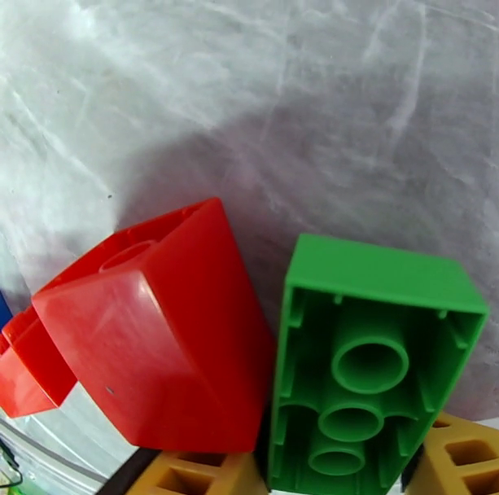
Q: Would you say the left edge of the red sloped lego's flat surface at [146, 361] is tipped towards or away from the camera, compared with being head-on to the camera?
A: Away.
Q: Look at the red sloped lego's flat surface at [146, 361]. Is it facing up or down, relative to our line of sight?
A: Down.
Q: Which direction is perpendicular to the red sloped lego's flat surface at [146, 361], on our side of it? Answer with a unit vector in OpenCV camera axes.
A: x=-0.20, y=0.37, z=-0.91
